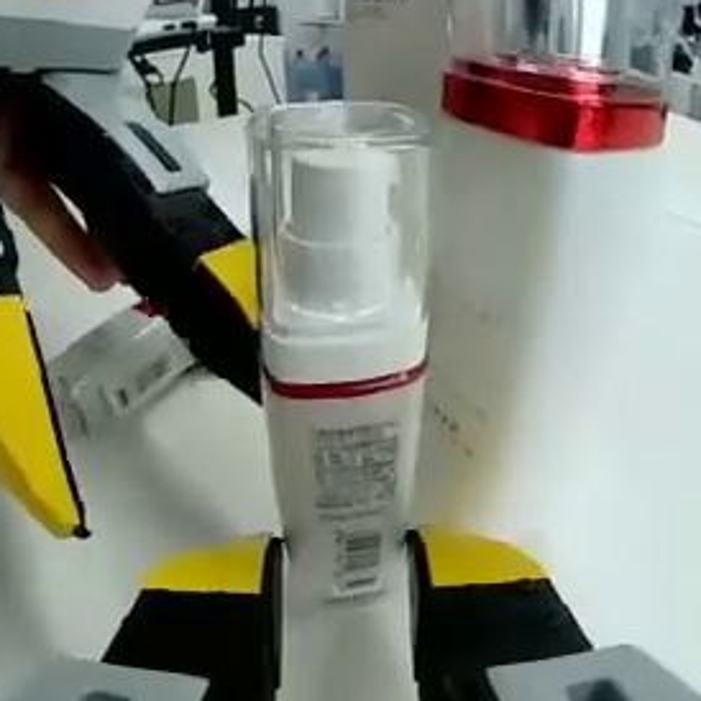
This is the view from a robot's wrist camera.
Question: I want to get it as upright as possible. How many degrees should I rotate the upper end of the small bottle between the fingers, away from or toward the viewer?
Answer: Turn it toward the viewer by 8°.

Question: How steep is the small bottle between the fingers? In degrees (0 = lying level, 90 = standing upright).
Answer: 82°.

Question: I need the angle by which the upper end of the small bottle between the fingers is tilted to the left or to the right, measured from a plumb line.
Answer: 0°.

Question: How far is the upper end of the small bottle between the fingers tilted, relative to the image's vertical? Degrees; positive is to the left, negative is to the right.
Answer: 1

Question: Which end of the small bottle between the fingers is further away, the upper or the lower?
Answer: Lower.

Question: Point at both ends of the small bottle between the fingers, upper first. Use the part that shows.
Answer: column 337, row 104 and column 348, row 597

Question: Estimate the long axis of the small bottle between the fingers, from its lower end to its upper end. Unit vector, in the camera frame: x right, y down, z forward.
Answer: x=-0.01, y=-0.88, z=-0.48

